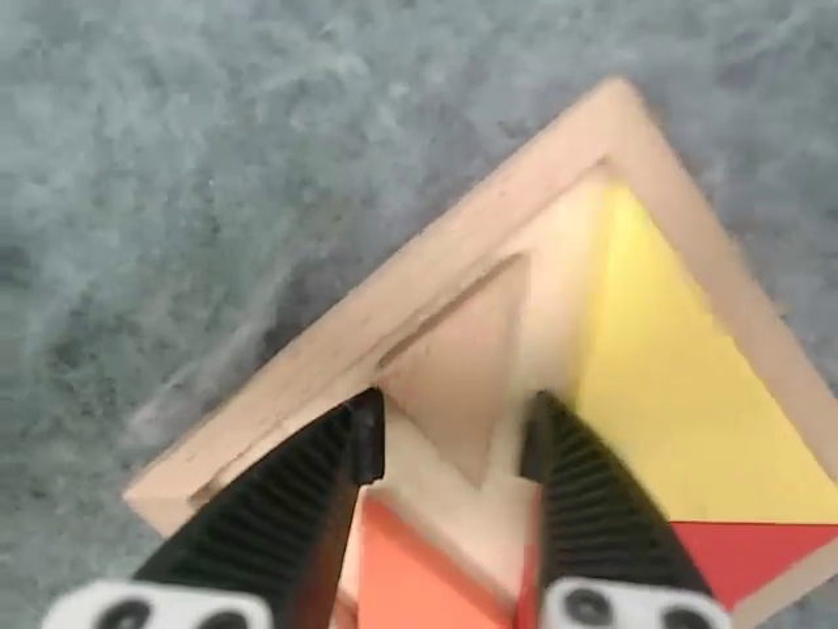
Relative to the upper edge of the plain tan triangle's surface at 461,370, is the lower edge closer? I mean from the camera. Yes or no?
no

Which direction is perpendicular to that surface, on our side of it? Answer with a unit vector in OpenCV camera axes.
(0.01, 0.33, -0.94)

